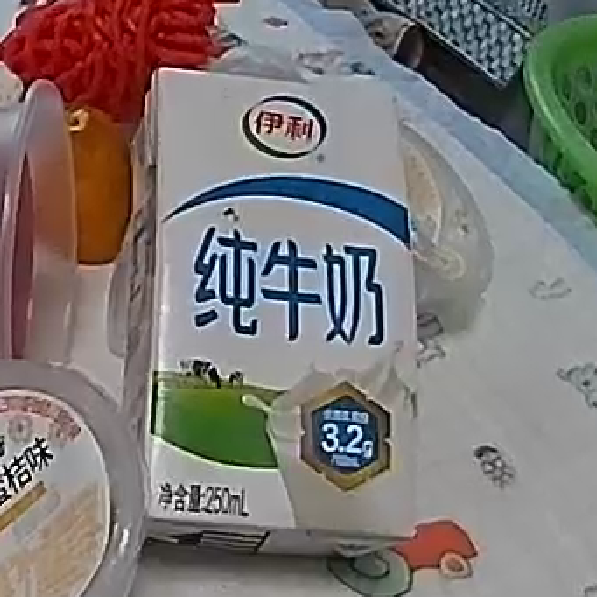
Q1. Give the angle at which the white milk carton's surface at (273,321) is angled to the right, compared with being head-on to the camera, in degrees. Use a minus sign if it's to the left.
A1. 18

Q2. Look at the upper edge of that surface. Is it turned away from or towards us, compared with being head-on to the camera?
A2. away

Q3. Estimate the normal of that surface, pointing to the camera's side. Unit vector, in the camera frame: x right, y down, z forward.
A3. (0.31, -0.32, -0.89)

